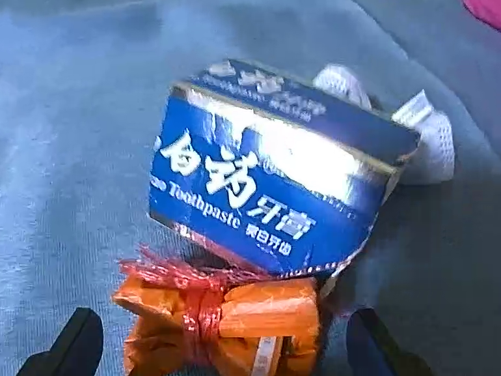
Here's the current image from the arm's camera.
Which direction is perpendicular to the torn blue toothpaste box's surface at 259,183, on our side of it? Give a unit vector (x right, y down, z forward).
[-0.42, 0.16, -0.89]

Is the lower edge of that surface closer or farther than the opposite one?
Farther

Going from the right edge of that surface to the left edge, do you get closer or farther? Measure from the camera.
Farther

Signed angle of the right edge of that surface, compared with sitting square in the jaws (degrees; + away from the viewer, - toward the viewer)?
-30

